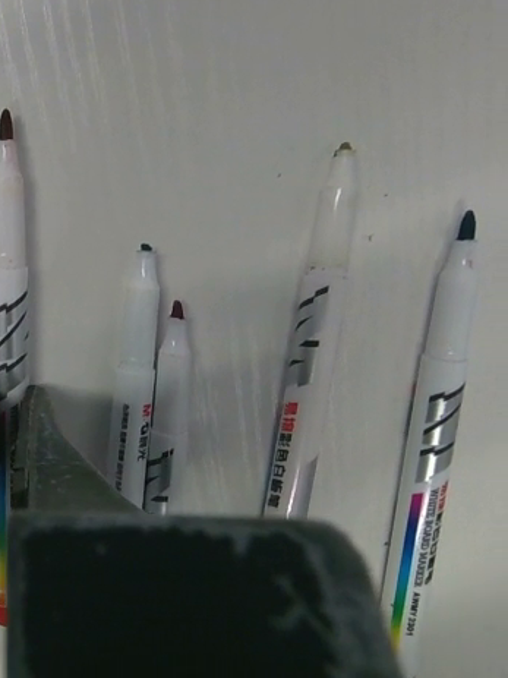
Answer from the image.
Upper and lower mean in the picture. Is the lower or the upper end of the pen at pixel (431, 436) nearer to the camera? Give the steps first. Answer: Ends: upper (466, 211); lower (395, 672)
Axis, lower to upper (right, down, forward): [0.08, -0.98, -0.20]
Result: Upper
